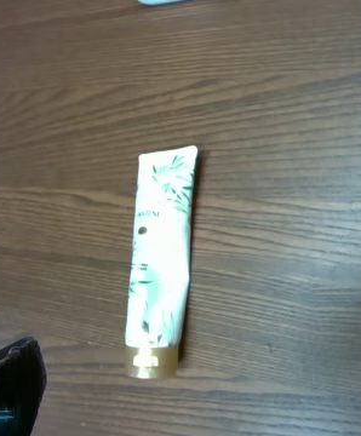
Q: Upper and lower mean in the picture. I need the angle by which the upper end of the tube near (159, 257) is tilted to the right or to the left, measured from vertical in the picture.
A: 3 degrees right
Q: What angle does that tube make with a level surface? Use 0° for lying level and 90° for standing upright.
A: 4 degrees
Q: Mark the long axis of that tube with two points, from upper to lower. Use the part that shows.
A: (164, 142) and (154, 378)
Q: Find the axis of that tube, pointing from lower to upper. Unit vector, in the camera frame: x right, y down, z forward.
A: x=0.04, y=-0.98, z=0.17
